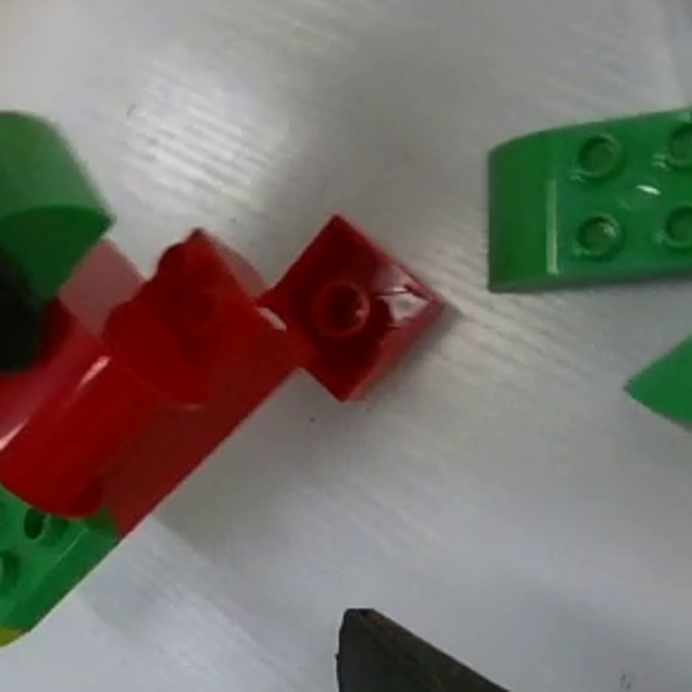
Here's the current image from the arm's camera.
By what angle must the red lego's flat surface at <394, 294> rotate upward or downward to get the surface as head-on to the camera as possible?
turn it down by 6 deg
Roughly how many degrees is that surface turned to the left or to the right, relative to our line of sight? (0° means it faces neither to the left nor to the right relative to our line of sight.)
left by 13 deg
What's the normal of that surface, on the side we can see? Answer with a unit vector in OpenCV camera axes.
[-0.27, -0.05, -0.96]
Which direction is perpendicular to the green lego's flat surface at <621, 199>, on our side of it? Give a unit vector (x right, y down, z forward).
[-0.25, -0.04, -0.97]
